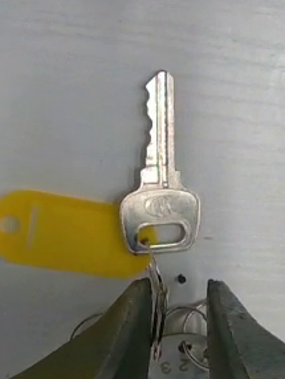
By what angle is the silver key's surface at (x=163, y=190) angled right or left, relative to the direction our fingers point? 14 degrees right
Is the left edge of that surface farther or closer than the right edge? Closer
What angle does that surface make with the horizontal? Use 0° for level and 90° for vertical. 2 degrees
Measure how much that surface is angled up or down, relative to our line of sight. 12 degrees down
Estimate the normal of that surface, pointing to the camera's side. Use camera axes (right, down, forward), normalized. [0.13, 0.20, -0.97]
